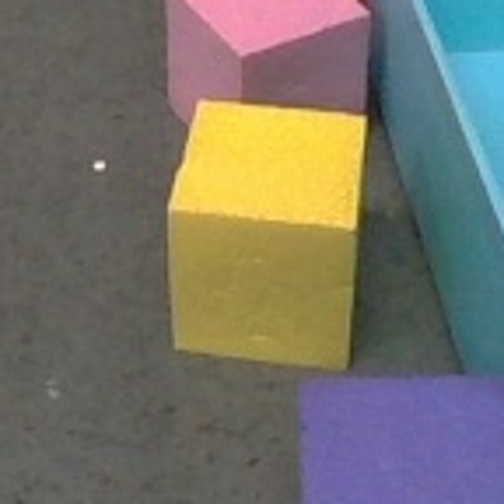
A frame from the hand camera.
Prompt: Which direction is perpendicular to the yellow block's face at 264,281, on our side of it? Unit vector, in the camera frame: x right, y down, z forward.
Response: [-0.14, 0.68, -0.72]

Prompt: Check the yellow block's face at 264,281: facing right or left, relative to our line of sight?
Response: Left.

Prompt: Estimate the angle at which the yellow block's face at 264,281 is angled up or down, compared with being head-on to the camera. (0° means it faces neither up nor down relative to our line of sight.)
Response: Down by 44 degrees.

